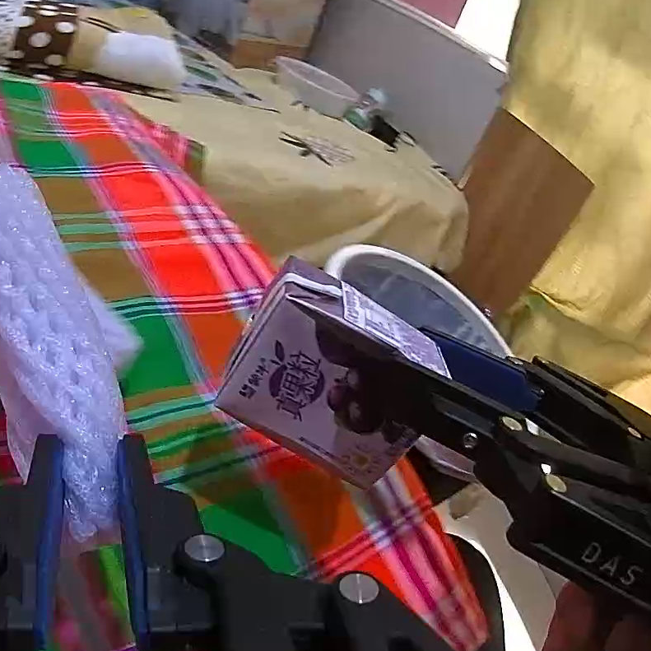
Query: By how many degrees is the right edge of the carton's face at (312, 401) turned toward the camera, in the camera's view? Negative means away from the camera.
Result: 7
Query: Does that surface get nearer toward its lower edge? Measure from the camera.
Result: No.
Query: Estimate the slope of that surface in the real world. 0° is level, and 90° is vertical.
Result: 82 deg.
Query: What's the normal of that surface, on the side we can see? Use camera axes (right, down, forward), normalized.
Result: x=-0.07, y=0.42, z=-0.91
